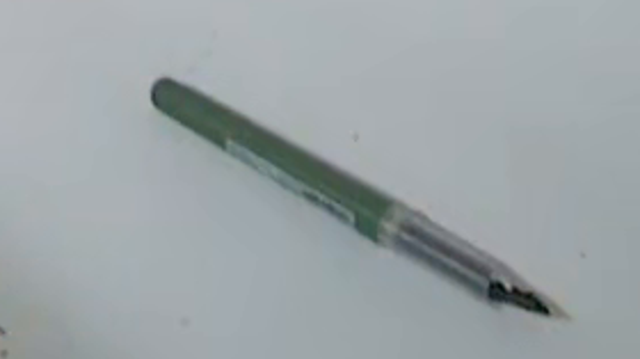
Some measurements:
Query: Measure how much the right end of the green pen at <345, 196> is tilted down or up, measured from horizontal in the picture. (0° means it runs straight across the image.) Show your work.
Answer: Ends: right <562, 317>; left <152, 89>
Result: 29° down
